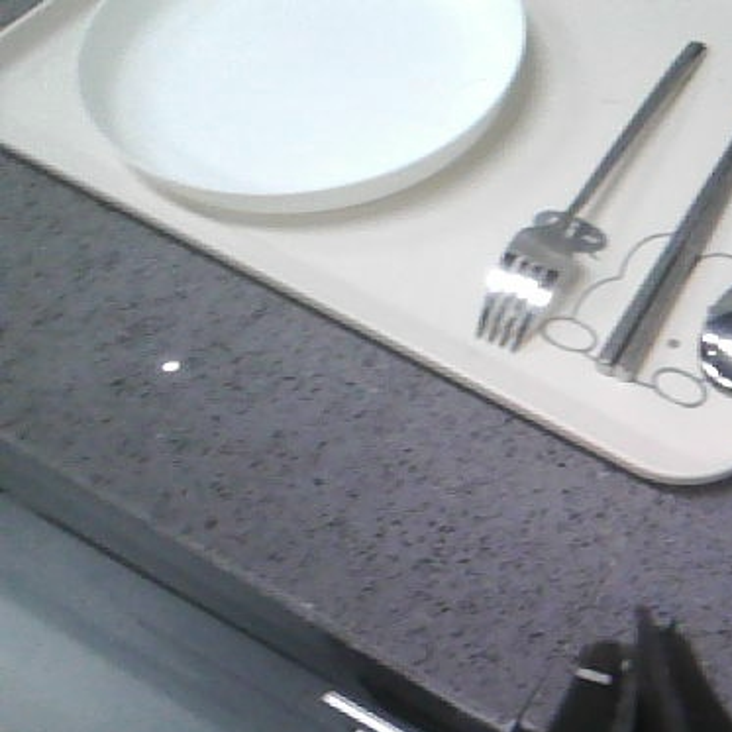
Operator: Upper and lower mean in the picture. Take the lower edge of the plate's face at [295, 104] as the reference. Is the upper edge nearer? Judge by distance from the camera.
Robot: No
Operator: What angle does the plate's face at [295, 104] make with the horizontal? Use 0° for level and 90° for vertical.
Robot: 0°
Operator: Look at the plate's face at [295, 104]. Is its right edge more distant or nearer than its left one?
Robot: Nearer
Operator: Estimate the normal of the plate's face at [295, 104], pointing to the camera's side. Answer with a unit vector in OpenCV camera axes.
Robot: (-0.19, -0.57, -0.80)
